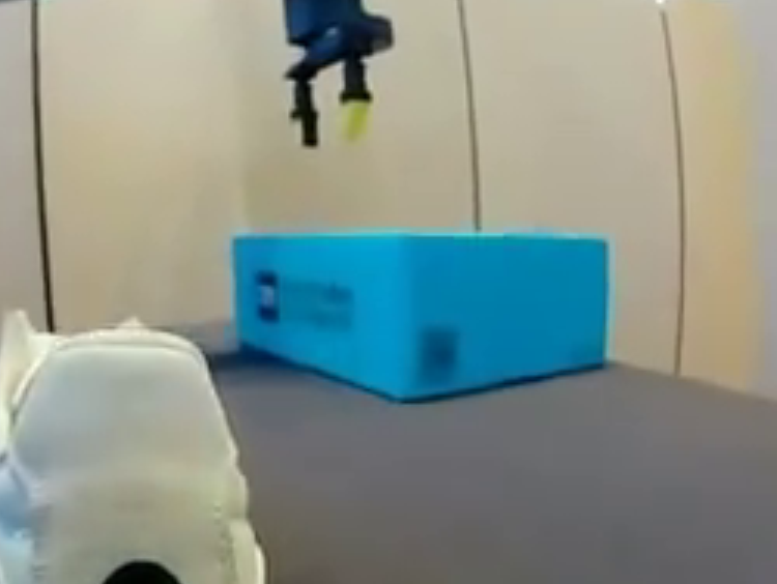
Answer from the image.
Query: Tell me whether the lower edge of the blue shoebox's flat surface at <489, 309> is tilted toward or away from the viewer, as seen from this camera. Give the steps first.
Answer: Normal (right, down, forward): x=0.59, y=0.08, z=-0.80
Result: Away
